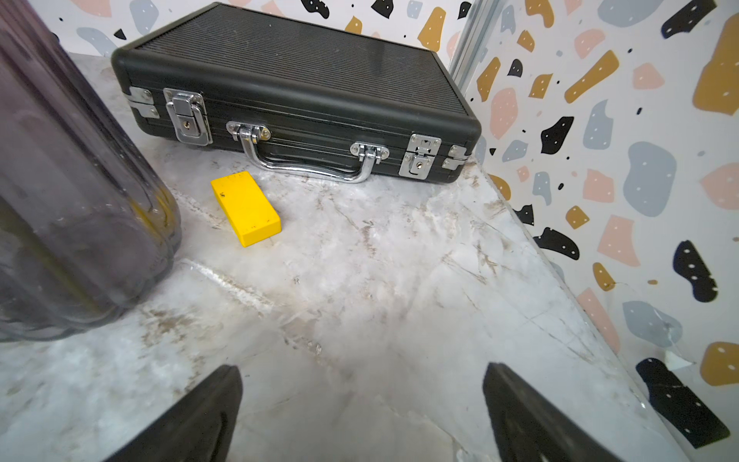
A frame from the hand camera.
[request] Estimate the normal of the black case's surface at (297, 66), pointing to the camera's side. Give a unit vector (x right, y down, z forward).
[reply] (0.20, -0.65, -0.73)
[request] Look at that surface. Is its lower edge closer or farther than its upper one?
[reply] closer
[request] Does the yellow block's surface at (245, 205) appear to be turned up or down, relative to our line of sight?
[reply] up
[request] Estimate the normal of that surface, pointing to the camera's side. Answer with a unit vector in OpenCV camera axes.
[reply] (0.22, -0.61, -0.76)
